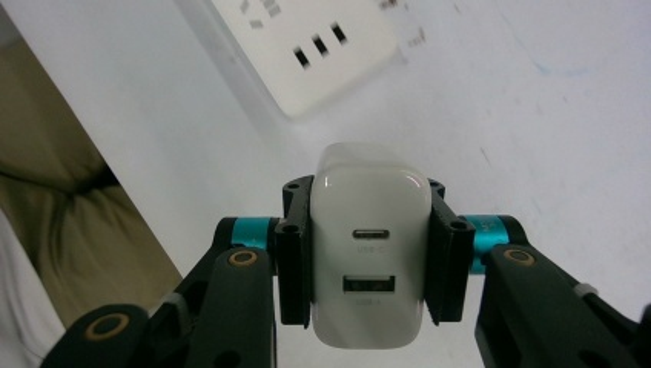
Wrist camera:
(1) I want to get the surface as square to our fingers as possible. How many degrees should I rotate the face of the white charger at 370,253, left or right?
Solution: turn it 2° right
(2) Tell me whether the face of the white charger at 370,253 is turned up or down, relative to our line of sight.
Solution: down
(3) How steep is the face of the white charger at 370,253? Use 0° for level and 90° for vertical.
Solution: 12°
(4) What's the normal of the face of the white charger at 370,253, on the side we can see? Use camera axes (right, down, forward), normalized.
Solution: (-0.03, 0.24, -0.97)
